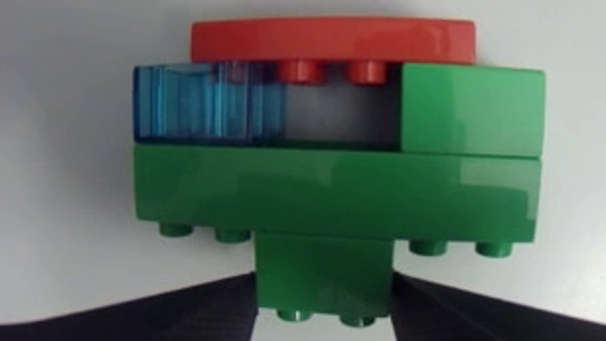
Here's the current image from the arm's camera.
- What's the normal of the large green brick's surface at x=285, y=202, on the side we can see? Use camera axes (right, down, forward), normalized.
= [-0.18, 0.17, -0.97]
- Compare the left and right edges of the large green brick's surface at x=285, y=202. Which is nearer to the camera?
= right
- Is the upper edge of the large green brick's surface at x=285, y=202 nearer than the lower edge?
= yes
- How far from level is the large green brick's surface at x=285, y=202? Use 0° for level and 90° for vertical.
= 2°
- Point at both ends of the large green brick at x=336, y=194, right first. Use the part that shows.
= x=539, y=199 and x=132, y=185
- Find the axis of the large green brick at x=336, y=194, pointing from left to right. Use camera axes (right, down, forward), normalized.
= [0.98, 0.03, -0.17]
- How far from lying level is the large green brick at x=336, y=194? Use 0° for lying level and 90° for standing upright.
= 2°
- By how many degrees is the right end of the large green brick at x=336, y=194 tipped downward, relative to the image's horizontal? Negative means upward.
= 2
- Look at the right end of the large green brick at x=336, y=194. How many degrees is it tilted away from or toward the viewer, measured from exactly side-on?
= 7° toward
